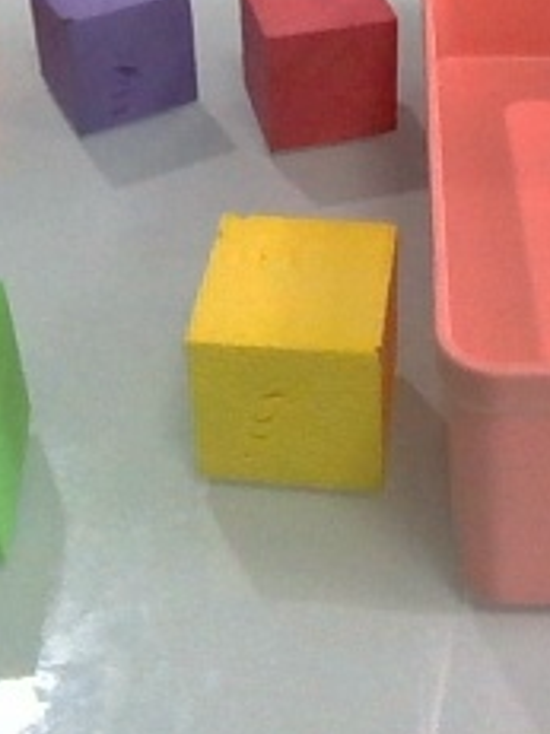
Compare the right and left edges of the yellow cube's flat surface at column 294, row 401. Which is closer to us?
The right edge.

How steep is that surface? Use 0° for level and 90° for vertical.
90°.

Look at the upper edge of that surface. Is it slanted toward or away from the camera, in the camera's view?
Toward the camera.

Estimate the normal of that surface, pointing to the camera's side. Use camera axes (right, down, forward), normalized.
x=-0.17, y=0.70, z=-0.70

